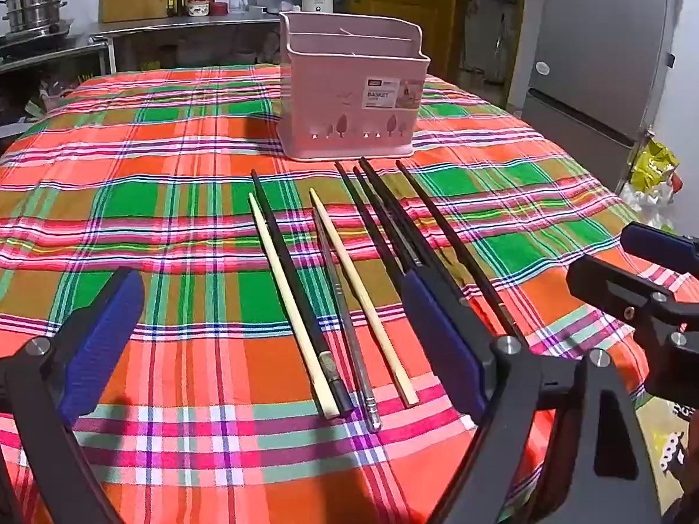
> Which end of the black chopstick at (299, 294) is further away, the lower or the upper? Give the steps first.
Ends: upper (251, 171); lower (348, 414)
Axis, lower to upper (right, down, forward): [-0.39, -0.67, 0.63]
Result: the upper end
